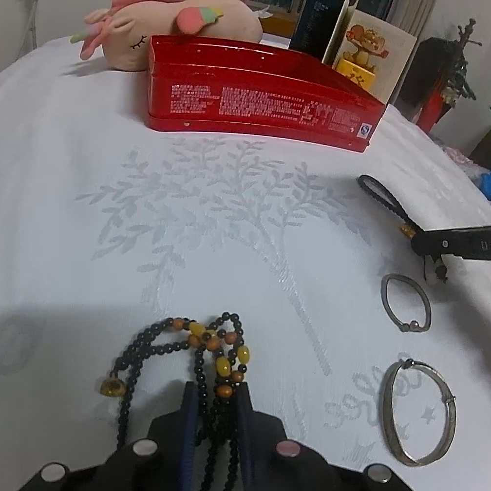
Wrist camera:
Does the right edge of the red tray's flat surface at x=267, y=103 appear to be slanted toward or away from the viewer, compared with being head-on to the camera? Away from the viewer.
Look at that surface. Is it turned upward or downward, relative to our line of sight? Downward.
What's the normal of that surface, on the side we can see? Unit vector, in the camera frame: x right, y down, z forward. x=0.25, y=0.73, z=-0.64
